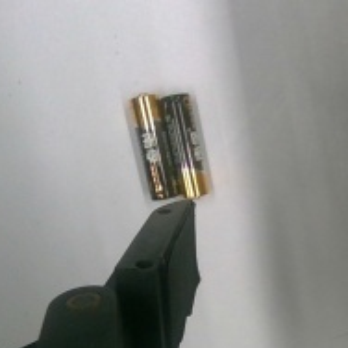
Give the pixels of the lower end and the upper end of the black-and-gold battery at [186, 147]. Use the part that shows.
[197, 197] and [174, 94]
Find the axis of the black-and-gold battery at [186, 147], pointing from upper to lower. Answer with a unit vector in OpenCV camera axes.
x=0.21, y=0.97, z=0.08
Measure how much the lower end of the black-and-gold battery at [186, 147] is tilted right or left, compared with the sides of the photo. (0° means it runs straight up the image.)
right by 12 degrees
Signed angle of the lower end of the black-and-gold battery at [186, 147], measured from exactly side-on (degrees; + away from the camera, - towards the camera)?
1
